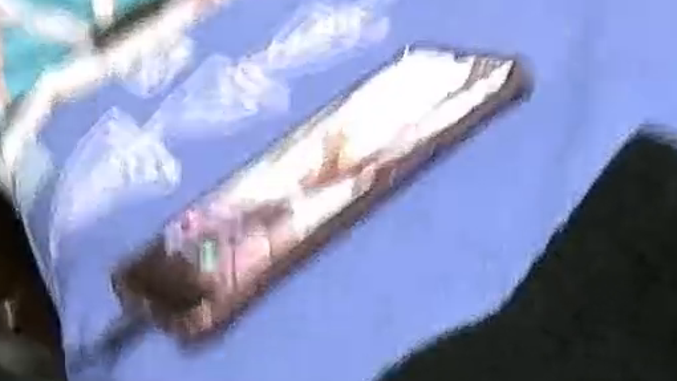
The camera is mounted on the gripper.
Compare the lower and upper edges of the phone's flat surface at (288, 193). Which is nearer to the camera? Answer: lower
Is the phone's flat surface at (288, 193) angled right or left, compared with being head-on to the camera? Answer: left
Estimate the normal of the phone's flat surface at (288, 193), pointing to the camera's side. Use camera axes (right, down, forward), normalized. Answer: x=-0.35, y=-0.80, z=-0.49
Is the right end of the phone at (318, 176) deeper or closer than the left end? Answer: deeper
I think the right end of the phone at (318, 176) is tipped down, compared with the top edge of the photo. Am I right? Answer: no
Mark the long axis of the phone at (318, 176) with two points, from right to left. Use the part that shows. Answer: (504, 40) and (137, 320)
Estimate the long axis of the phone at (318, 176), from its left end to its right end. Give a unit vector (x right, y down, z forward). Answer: x=0.72, y=-0.57, z=0.39
